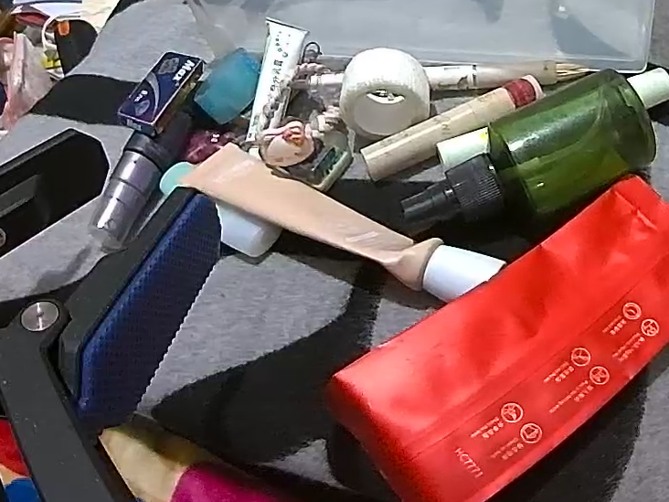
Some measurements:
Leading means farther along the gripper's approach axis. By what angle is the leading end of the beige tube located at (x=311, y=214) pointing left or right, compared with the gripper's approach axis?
left by 60 deg

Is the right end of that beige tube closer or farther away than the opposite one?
closer

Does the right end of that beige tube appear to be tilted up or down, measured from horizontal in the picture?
down

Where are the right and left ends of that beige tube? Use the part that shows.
(x=432, y=267) and (x=193, y=155)

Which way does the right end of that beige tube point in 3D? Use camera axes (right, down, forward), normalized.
(0.76, 0.36, -0.54)

